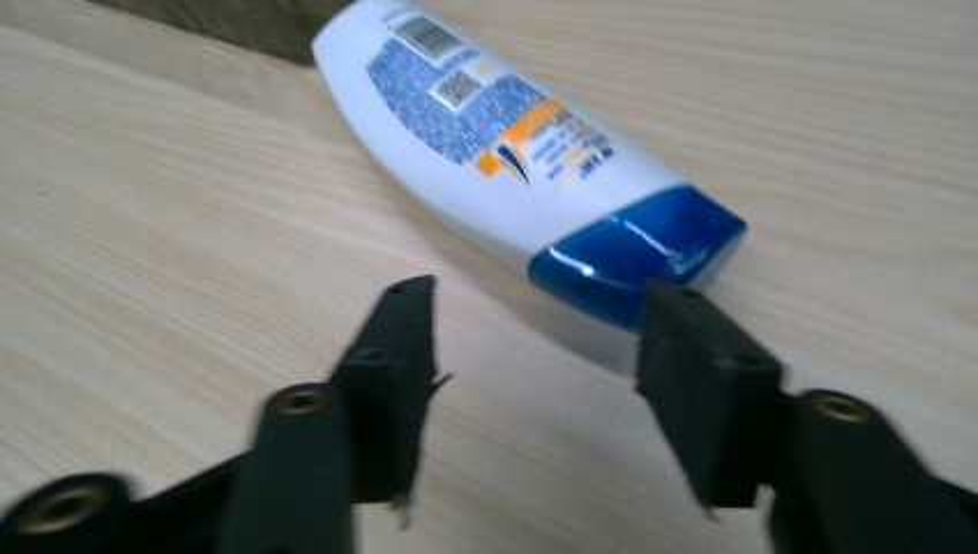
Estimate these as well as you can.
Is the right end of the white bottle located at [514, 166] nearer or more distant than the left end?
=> Nearer.
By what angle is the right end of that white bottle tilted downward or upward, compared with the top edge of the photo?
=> 37 degrees down.
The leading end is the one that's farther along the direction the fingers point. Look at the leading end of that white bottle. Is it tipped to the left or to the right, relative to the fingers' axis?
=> Left.
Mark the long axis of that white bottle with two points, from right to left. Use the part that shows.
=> [691, 299] and [323, 24]
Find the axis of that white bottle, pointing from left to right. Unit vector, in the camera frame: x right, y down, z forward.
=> (0.68, 0.61, -0.41)
